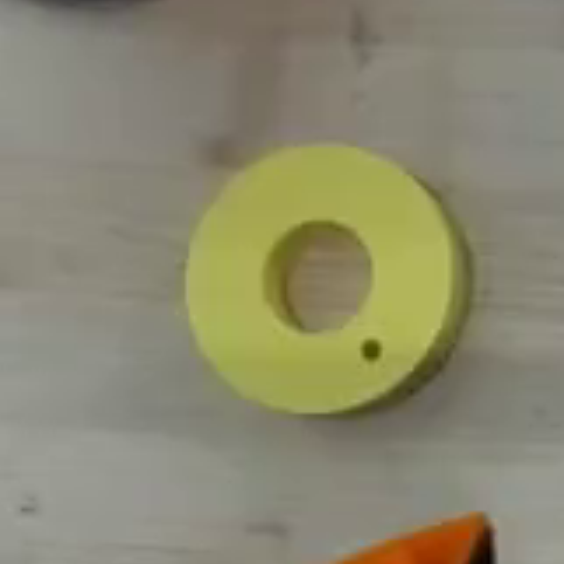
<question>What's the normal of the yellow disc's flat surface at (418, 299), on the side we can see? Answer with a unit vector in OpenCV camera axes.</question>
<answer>(-0.43, -0.21, -0.88)</answer>
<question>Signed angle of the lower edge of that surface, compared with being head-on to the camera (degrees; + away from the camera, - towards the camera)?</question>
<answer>-12</answer>
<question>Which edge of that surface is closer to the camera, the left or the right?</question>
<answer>The right edge.</answer>
